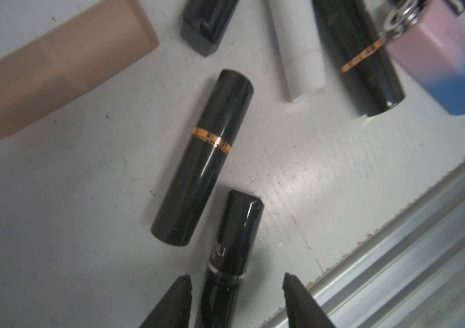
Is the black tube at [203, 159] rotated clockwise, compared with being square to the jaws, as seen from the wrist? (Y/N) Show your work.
Ends: upper [239, 73]; lower [168, 243]
Axis, lower to upper (right, down, forward): [0.41, -0.91, 0.03]
Fingers: [-0.01, -0.40, 0.92]
Result: Y

